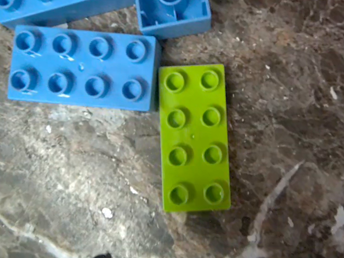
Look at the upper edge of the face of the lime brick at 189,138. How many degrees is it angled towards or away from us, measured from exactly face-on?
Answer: Towards by 2°
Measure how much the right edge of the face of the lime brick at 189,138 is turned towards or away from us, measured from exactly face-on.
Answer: Towards by 1°
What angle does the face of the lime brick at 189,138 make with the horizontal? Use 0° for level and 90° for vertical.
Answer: 2°
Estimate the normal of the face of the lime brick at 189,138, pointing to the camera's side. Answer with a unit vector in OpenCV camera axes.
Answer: x=-0.08, y=0.00, z=-1.00
